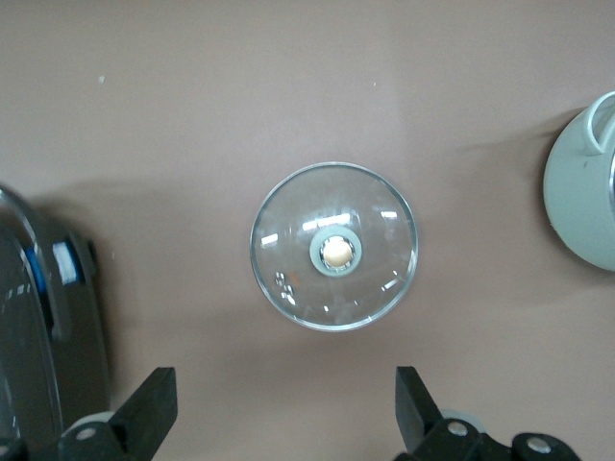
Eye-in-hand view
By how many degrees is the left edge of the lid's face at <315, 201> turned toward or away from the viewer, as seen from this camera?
2 deg toward the viewer

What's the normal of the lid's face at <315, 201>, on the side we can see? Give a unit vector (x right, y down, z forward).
x=0.01, y=0.05, z=-1.00

